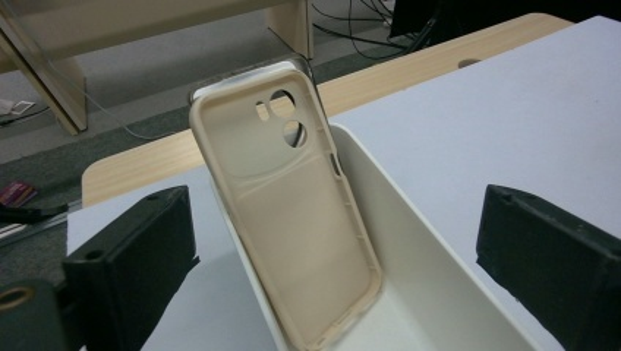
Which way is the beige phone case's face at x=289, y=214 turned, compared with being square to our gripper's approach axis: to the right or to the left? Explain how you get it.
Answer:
Normal (right, down, forward): x=0.54, y=-0.05, z=-0.84
Fingers: x=0.00, y=-0.30, z=0.95
Result: Right.
